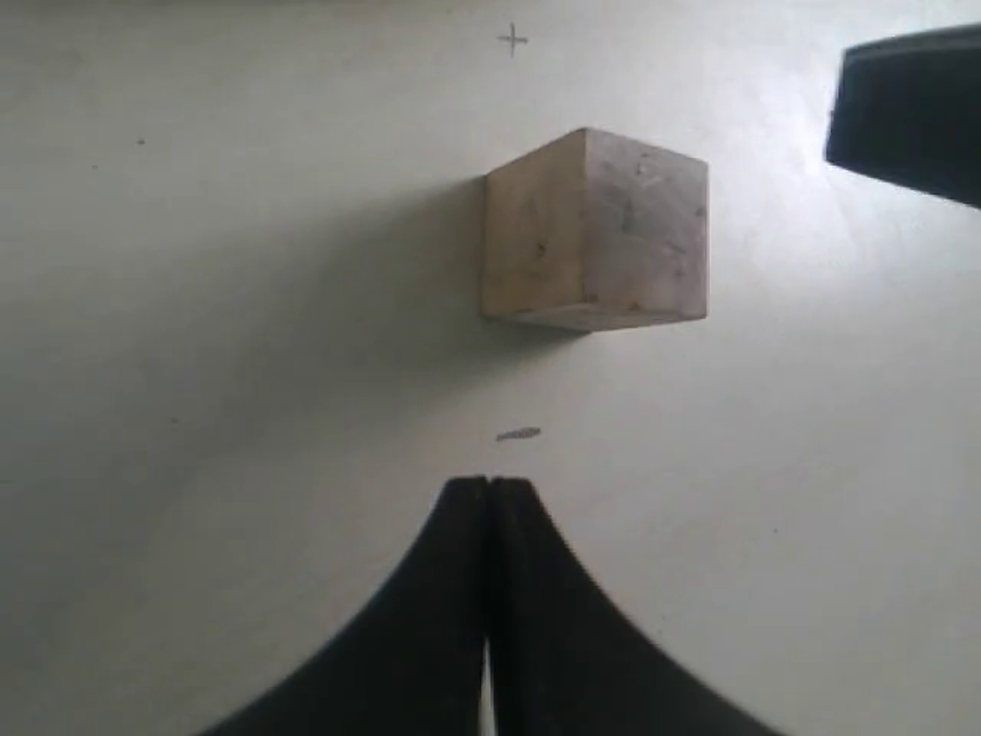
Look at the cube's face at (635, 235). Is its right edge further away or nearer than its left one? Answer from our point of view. further away
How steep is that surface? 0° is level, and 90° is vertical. 3°
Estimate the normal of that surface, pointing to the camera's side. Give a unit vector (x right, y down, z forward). x=0.50, y=-0.02, z=-0.87
